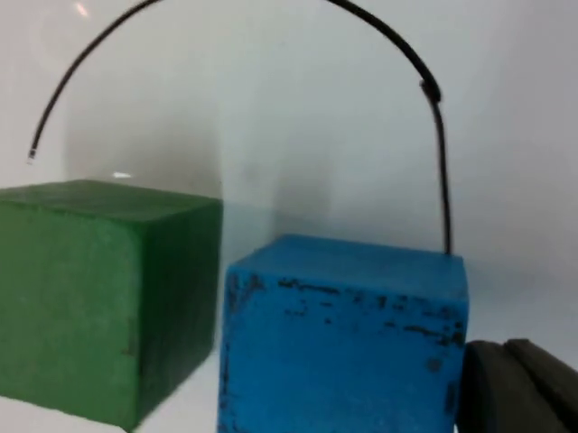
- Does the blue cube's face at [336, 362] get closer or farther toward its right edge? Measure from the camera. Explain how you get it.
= Normal (right, down, forward): [-0.24, 0.09, -0.97]
Result: Closer
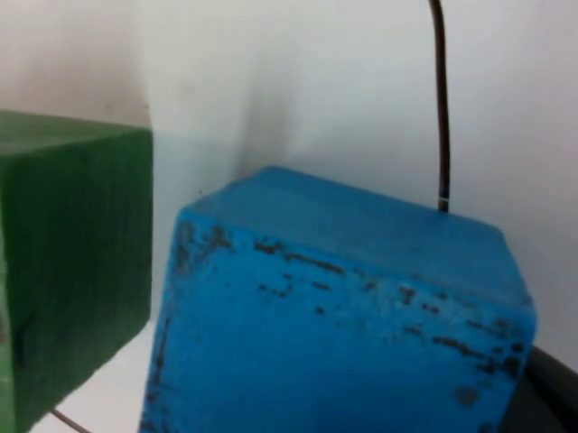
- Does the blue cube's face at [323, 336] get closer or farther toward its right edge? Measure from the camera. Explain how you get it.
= Normal (right, down, forward): [-0.19, 0.24, -0.95]
Result: Closer
